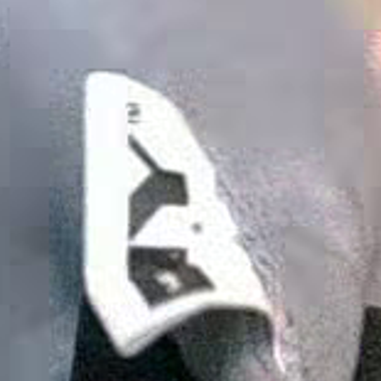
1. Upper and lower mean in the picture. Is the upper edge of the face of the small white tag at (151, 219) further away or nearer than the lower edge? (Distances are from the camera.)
Further away.
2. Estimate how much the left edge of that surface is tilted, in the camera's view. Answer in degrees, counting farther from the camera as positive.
-3
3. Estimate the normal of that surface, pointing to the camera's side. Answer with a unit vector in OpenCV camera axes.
(0.07, -0.73, -0.68)
